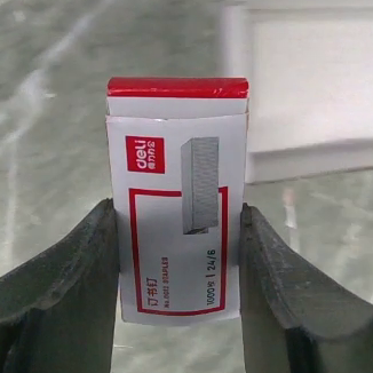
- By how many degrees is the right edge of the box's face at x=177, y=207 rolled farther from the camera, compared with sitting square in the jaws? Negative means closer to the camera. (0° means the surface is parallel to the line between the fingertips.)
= 3
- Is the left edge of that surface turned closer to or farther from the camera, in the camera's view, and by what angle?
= 0 deg.
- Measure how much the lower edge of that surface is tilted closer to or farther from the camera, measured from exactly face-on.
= 27 deg farther.
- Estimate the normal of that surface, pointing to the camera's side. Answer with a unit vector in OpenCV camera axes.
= (0.01, 0.41, -0.91)
